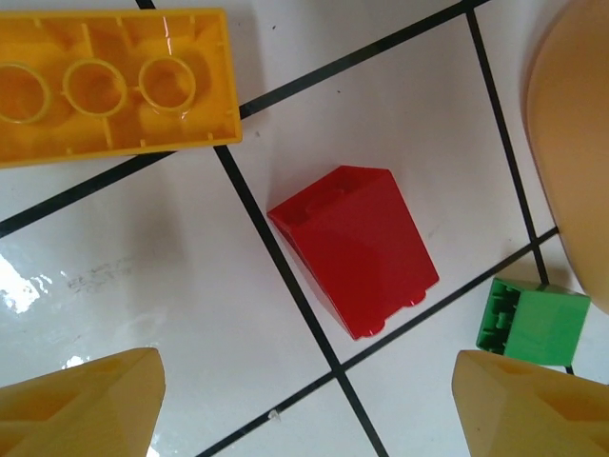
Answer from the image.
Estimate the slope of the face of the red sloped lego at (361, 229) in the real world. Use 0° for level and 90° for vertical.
5 degrees
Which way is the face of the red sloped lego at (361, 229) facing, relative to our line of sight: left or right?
right
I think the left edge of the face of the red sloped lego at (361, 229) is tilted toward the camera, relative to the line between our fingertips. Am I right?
yes
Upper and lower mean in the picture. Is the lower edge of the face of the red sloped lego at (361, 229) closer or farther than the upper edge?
farther
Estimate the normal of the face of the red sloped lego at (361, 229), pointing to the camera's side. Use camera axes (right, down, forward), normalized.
(0.23, 0.25, -0.94)
